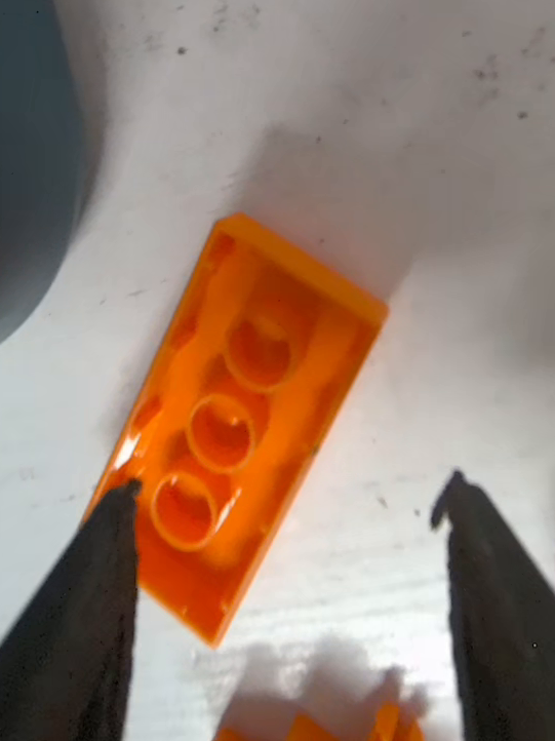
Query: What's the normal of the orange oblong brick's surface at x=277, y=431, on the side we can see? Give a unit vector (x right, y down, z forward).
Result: x=-0.31, y=0.39, z=-0.86
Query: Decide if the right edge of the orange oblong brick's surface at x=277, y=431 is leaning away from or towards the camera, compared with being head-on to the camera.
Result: towards the camera
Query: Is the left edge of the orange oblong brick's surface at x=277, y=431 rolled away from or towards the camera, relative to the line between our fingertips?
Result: away from the camera
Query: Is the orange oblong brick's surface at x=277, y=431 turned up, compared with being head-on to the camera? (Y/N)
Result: N
